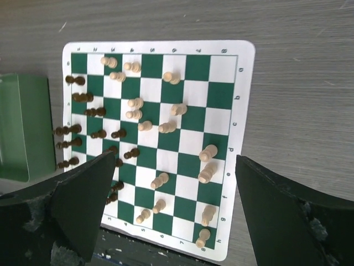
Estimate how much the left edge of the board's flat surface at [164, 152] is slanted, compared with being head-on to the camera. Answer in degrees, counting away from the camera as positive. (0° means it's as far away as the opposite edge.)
25

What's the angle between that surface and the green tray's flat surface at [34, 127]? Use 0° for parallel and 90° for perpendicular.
90°

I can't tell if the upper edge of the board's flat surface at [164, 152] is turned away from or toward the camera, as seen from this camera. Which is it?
Toward

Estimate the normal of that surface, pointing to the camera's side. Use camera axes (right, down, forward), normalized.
x=-0.35, y=0.14, z=-0.93

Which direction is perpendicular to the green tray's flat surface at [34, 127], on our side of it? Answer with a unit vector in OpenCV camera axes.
x=0.94, y=0.04, z=-0.34

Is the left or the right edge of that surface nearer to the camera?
Left

